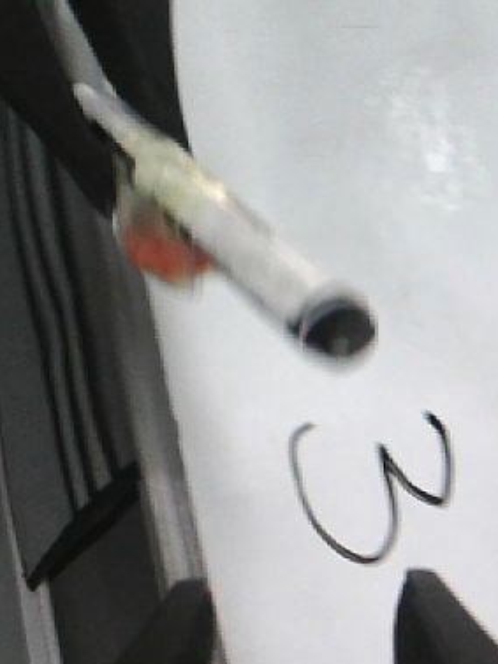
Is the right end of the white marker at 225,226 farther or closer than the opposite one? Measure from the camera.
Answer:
Closer
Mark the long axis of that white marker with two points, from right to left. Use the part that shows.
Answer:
359,354 and 75,84
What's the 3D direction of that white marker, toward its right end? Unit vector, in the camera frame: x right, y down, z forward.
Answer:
x=0.48, y=0.51, z=-0.71
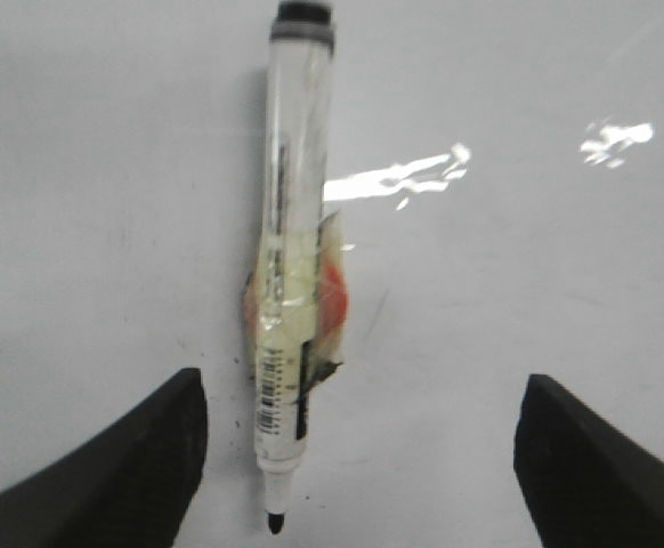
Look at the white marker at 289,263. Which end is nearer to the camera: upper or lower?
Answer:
Upper
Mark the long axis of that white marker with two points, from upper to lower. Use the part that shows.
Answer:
301,1 and 274,533
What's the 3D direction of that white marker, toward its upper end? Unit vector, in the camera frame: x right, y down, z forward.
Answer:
x=0.06, y=-0.98, z=-0.21
